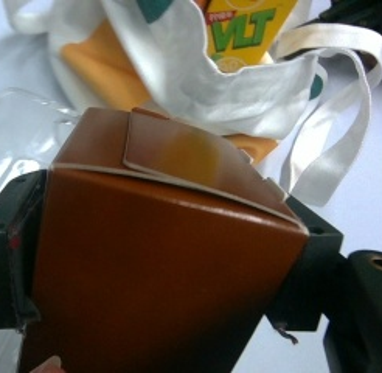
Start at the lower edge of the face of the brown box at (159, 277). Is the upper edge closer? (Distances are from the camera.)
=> yep
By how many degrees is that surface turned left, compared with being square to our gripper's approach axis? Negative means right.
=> 5
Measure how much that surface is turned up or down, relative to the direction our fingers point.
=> 4° down
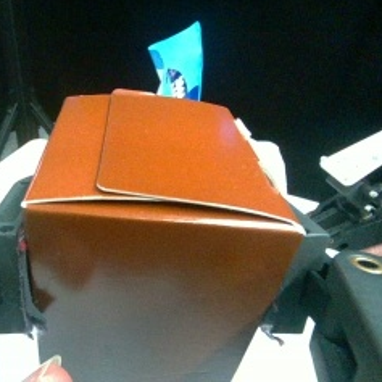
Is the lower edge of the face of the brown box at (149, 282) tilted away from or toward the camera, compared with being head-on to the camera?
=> away from the camera
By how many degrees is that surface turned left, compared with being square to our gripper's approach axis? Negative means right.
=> 3
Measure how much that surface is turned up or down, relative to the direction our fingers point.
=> 13° down
